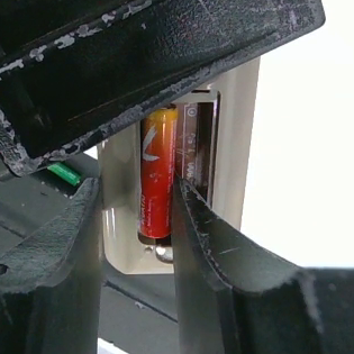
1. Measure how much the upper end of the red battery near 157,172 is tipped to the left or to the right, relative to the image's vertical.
2 degrees right
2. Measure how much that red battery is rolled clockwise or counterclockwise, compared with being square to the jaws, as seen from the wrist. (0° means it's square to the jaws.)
2 degrees CW
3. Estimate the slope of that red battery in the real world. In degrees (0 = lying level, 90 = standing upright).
4 degrees
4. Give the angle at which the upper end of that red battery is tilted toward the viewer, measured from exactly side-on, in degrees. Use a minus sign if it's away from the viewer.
27
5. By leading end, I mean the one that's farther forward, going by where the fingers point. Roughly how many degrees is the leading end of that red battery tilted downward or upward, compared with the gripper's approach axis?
61 degrees up
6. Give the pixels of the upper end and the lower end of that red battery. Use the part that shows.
159,106 and 154,238
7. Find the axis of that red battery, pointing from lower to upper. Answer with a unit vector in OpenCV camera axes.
(0.05, -0.89, -0.45)
